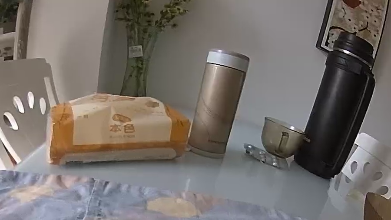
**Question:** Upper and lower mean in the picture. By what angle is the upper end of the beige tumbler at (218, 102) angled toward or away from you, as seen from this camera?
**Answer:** Toward me by 5 deg

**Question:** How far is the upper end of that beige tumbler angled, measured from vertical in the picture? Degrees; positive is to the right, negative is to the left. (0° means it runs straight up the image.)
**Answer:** 15

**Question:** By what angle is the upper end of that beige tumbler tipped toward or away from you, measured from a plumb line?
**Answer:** 0 deg

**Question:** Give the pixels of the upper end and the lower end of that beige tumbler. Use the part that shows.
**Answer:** (231, 51) and (203, 155)

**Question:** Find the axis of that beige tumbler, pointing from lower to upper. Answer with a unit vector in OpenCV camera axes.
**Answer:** [0.23, -0.96, -0.14]

